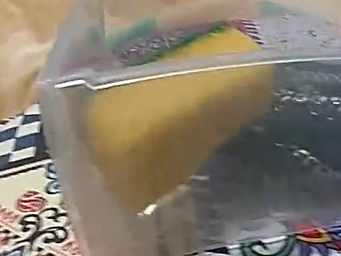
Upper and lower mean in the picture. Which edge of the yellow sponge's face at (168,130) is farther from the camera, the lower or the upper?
Lower.
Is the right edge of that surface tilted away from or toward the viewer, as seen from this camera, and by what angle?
Away by 9°.
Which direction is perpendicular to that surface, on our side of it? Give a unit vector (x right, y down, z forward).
(0.14, 0.55, -0.83)
